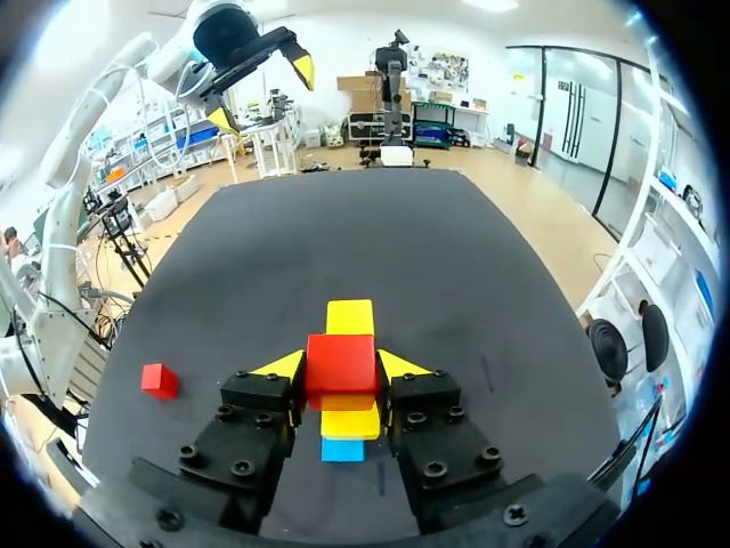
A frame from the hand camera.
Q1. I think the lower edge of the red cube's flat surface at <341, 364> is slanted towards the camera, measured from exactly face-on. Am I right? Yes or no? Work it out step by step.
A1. Normal (right, down, forward): (0.02, -0.78, -0.63)
Result: Yes

